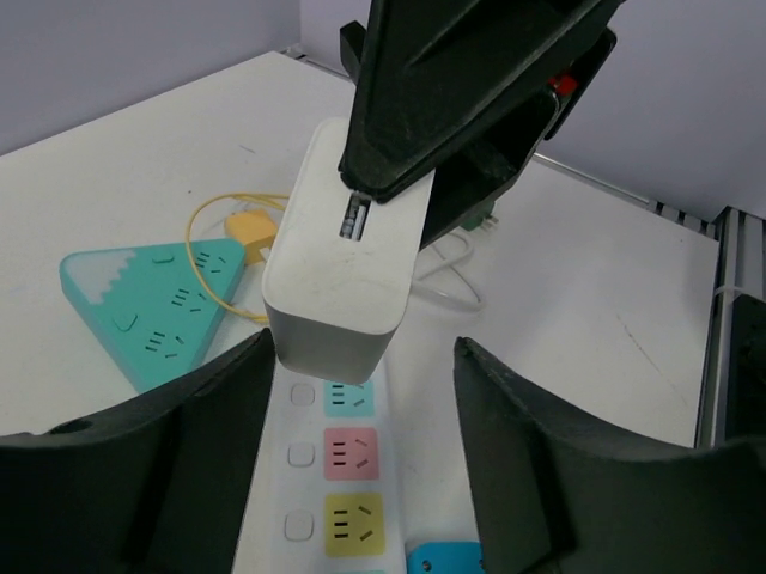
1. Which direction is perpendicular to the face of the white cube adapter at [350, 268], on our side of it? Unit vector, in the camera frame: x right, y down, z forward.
(0.12, -0.35, -0.93)
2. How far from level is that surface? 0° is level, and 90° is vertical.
21 degrees
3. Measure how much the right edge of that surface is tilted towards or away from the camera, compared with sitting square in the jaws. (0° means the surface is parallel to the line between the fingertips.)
7 degrees away
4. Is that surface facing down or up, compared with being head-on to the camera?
Up
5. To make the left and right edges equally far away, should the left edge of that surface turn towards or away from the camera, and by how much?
Turn it 4 degrees away from the camera
